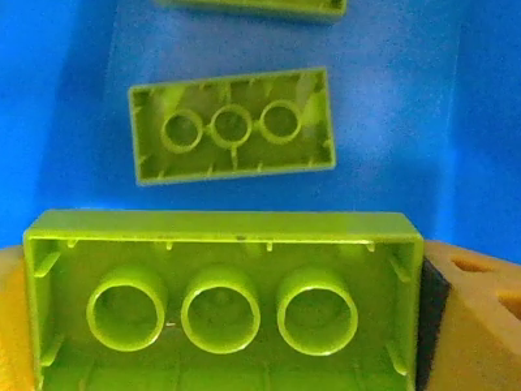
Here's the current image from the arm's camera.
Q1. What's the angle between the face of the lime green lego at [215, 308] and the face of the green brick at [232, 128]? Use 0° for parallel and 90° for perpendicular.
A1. 7 deg

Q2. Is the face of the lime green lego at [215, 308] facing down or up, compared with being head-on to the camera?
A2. down

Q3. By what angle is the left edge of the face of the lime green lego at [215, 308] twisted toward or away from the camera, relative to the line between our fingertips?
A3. 2 deg away from the camera

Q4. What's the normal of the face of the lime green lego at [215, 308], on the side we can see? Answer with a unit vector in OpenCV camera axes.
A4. (0.03, 0.32, -0.95)

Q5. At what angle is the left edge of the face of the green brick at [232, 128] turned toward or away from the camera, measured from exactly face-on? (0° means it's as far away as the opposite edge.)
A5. 3 deg away from the camera

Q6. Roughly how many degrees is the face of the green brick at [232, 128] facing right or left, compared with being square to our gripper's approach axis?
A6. 4 deg left

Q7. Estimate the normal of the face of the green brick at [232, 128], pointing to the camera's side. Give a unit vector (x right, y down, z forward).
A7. (0.01, 0.20, -0.98)

